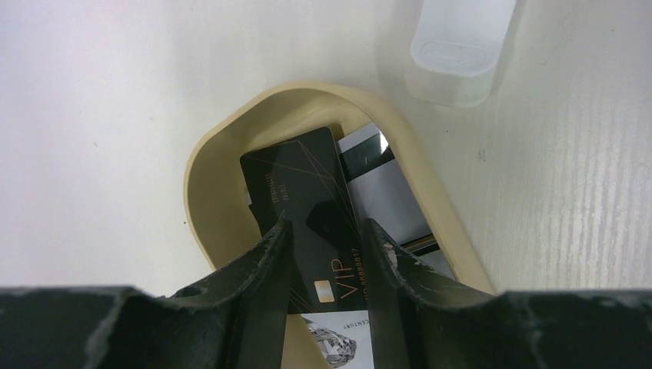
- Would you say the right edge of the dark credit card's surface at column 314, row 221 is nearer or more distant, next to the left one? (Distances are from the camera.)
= Nearer.
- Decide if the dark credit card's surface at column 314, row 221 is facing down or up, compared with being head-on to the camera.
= Down.
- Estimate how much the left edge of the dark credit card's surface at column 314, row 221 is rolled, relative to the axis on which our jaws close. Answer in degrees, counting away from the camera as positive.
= 20
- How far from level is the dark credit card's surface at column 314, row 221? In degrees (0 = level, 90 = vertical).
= 6°.
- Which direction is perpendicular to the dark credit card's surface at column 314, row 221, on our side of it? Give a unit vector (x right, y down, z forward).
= [-0.35, 0.15, -0.92]
